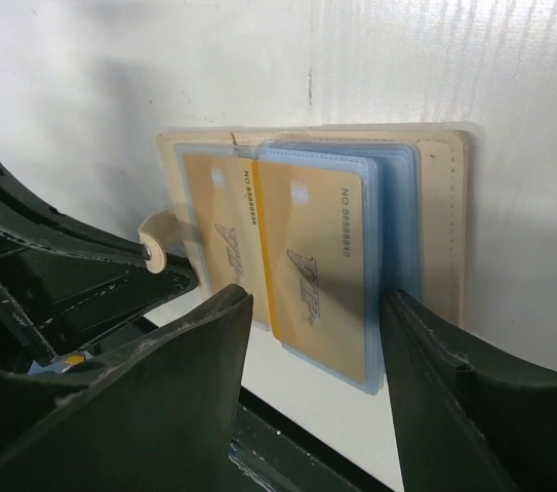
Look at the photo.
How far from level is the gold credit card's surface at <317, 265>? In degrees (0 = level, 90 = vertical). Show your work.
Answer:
Normal (right, down, forward): (-0.73, 0.36, -0.58)
Up: (-0.66, 0.37, -0.66)
Result: 6°
